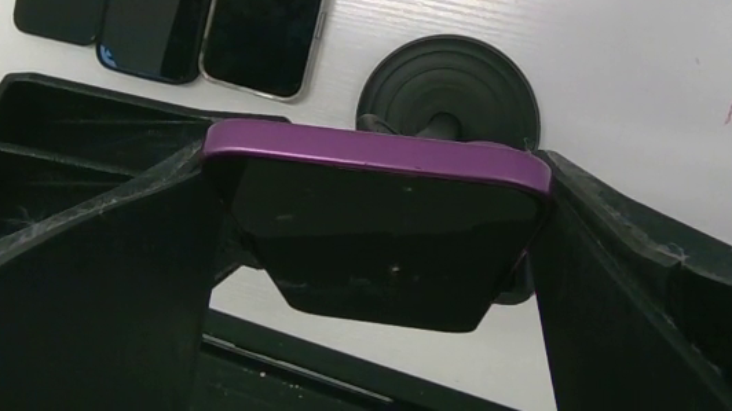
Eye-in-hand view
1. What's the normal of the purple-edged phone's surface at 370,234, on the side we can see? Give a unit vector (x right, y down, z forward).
(-0.13, 0.90, -0.42)
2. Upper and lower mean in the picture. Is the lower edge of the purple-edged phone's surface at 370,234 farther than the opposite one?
Yes.
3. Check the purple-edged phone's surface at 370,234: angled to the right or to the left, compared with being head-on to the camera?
To the left.
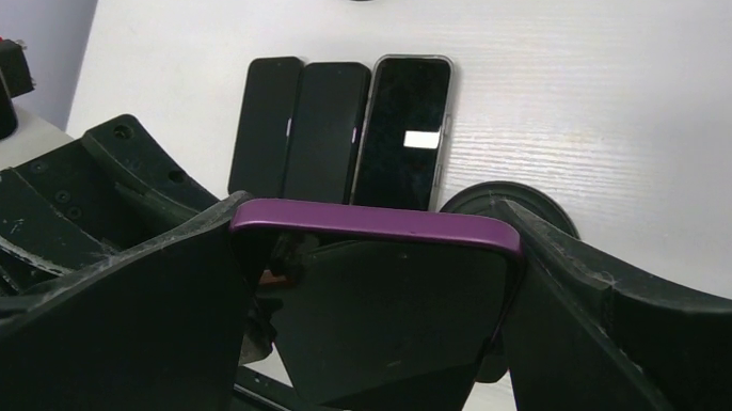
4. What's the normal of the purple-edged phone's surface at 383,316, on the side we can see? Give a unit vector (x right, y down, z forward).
(-0.12, 0.71, -0.69)
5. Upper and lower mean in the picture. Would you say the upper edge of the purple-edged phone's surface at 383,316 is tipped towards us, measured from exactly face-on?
Yes.
